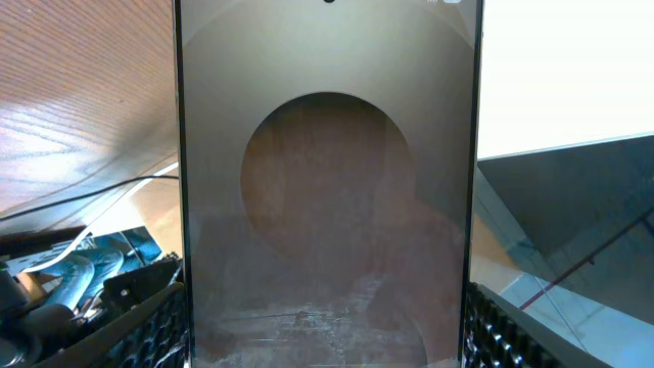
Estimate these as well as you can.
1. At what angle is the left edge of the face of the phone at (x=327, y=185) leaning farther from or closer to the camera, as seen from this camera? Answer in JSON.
{"direction": "closer", "degrees": 3}
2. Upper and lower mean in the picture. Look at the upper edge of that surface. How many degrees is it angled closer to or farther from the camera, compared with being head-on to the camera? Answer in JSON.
{"direction": "closer", "degrees": 6}
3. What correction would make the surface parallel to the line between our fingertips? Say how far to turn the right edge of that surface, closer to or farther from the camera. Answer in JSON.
{"turn": "closer", "degrees": 3}
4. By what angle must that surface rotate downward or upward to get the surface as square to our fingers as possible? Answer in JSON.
{"turn": "down", "degrees": 20}
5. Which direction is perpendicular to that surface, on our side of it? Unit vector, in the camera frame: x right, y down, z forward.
(0.05, 0.11, -0.99)
